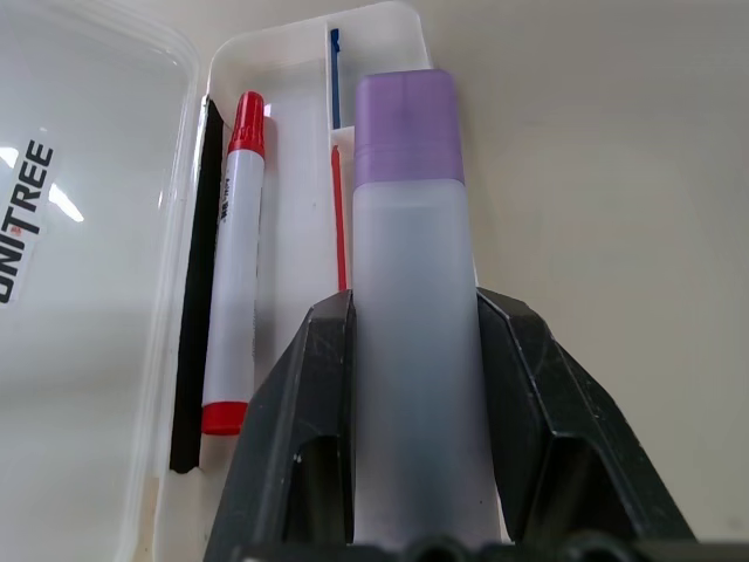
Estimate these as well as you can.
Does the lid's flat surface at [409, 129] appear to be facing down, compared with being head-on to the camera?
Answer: no
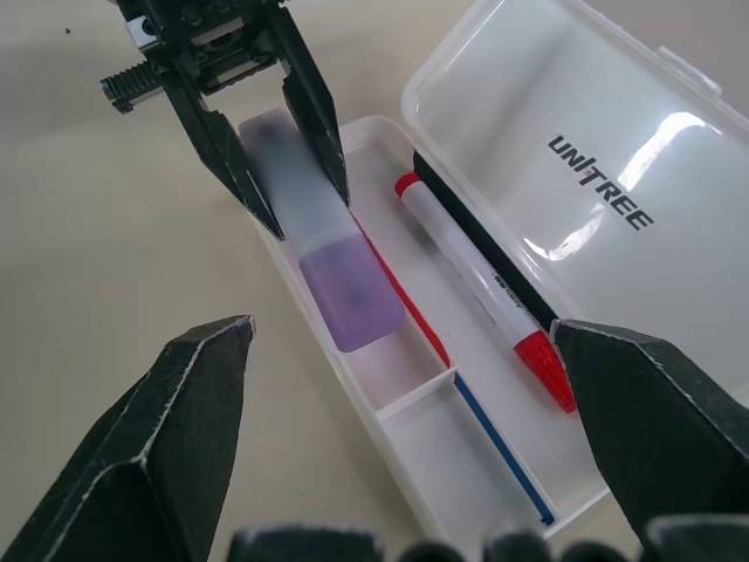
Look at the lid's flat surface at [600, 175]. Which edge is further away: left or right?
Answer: the left edge
